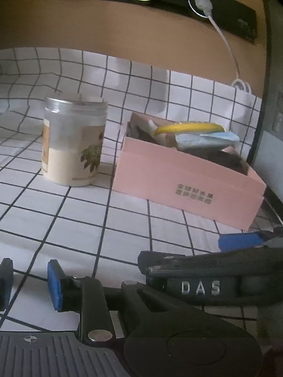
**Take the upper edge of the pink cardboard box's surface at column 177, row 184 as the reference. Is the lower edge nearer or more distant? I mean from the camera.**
More distant.

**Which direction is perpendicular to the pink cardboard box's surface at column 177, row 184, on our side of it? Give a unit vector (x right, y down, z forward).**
x=0.00, y=0.43, z=-0.90

